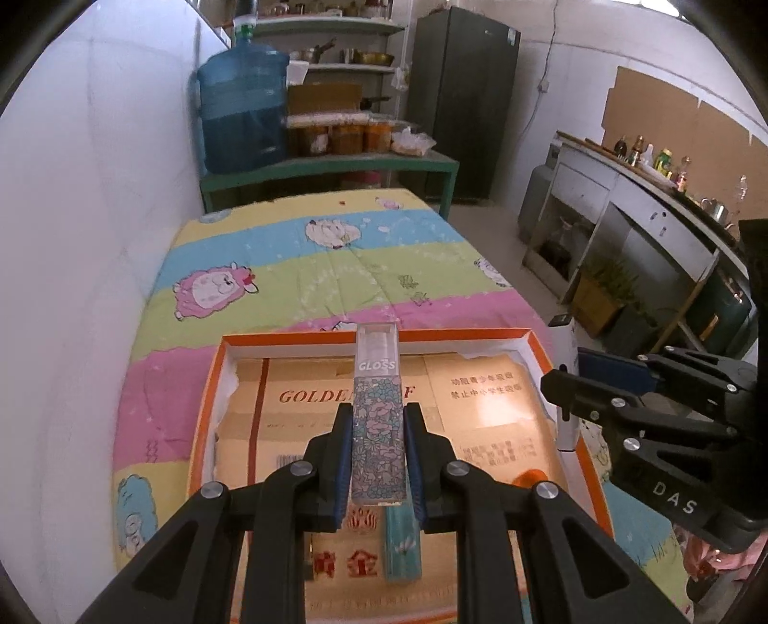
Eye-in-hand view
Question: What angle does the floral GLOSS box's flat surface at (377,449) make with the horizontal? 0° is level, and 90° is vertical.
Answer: 9°

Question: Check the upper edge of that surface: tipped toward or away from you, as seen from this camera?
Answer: away from me

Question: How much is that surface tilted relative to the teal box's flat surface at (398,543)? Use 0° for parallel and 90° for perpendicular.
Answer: 10°

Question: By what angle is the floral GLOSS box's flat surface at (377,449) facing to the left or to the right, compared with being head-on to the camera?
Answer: 0°

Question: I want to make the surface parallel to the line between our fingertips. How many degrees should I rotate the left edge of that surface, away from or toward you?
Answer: 0°

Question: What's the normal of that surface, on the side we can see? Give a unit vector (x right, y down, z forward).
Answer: [0.02, -0.64, -0.77]

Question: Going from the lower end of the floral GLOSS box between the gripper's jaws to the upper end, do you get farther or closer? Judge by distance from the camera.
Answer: farther

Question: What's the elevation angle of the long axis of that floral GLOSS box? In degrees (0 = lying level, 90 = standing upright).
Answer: 5°

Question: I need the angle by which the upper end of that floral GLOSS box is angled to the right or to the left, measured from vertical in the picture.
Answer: 0°

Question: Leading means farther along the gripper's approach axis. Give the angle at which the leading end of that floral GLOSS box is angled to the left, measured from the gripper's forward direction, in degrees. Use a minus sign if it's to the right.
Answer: 0

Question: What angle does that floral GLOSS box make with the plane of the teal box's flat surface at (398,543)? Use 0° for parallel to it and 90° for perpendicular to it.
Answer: 0°

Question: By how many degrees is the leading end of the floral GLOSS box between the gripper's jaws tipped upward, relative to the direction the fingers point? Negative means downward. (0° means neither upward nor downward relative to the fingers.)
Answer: 36

